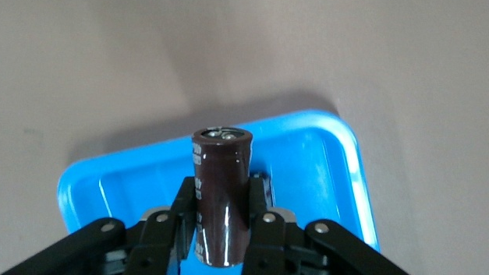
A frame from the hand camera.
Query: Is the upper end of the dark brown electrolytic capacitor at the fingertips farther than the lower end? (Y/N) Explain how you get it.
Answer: Ends: upper (x=221, y=127); lower (x=221, y=267)
Axis, lower to upper (right, down, forward): [0.01, -0.97, -0.25]
Result: N
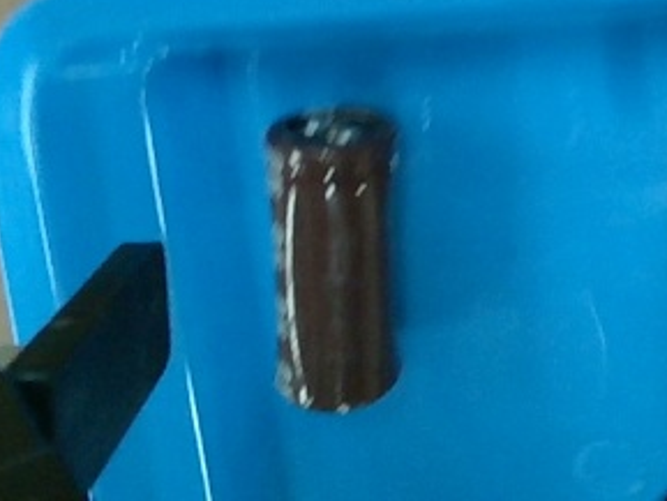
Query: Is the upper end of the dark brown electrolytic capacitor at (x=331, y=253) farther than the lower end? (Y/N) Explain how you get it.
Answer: Ends: upper (x=326, y=108); lower (x=337, y=413)
Axis, lower to upper (right, down, forward): [-0.05, -0.86, -0.50]
Result: N
